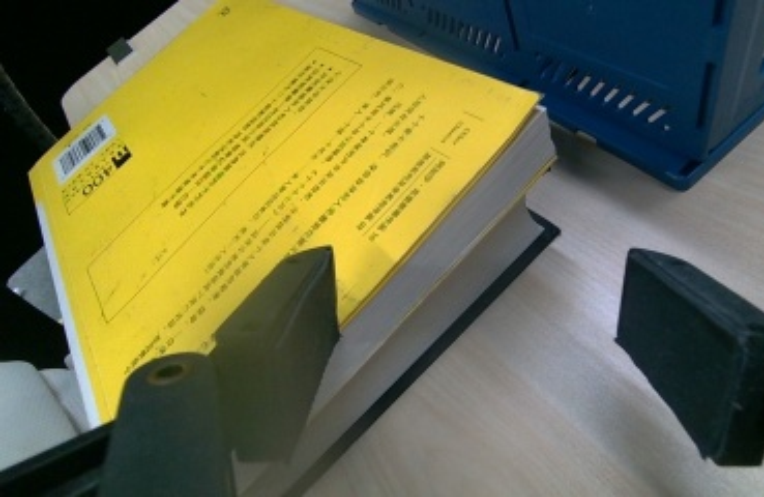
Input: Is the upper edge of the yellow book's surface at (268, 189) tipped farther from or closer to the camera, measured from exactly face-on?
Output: farther
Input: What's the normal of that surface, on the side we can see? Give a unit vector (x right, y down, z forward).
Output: [-0.46, -0.48, -0.75]
